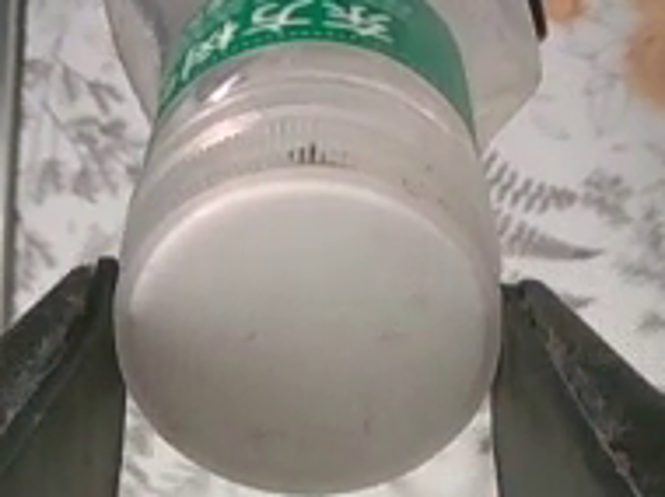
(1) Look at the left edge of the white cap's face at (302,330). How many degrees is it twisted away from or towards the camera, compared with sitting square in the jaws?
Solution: 1° towards
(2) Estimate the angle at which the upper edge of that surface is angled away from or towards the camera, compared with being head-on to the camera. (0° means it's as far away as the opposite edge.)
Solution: 31° towards
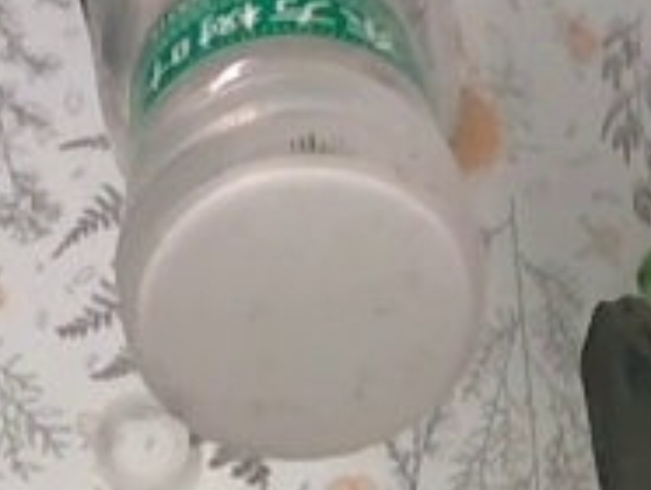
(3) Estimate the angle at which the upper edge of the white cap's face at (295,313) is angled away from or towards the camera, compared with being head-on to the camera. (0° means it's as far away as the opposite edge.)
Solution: 31° towards
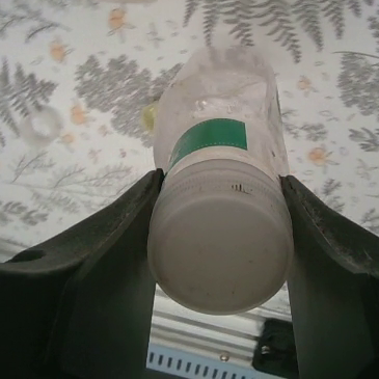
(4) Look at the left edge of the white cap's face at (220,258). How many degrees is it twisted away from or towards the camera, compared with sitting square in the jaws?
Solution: 0°
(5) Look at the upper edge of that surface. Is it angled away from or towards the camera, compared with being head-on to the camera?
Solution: towards
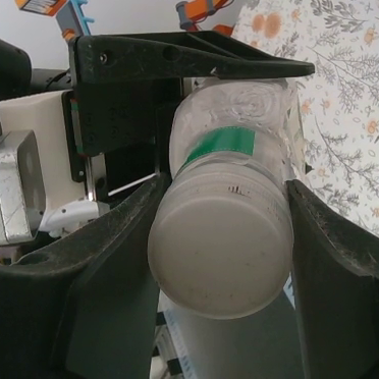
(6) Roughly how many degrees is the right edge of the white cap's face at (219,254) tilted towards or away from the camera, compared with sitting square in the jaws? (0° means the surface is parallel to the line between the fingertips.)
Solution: 8° towards
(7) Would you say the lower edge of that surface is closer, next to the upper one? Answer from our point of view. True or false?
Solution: false
